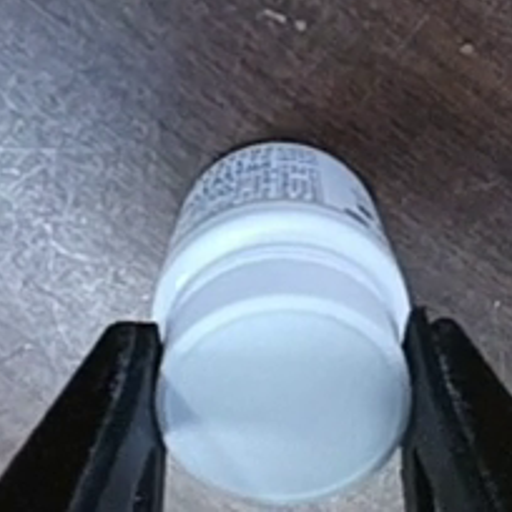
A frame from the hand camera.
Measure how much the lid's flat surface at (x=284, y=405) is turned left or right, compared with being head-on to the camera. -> 3° right.
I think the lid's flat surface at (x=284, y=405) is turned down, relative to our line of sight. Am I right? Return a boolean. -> True
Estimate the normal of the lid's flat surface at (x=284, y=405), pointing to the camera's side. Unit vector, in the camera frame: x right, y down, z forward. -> (0.02, 0.33, -0.94)
